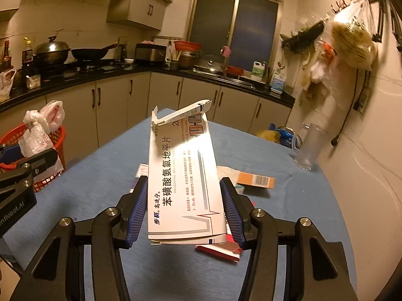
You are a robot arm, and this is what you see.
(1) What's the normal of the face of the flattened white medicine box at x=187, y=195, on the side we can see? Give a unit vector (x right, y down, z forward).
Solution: (0.05, -0.55, -0.83)
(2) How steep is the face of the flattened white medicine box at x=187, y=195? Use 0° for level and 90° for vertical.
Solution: 26 degrees
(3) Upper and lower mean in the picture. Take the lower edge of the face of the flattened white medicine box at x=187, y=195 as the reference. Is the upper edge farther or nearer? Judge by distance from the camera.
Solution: farther
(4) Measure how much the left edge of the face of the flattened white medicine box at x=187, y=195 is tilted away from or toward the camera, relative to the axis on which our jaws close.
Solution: 2 degrees away
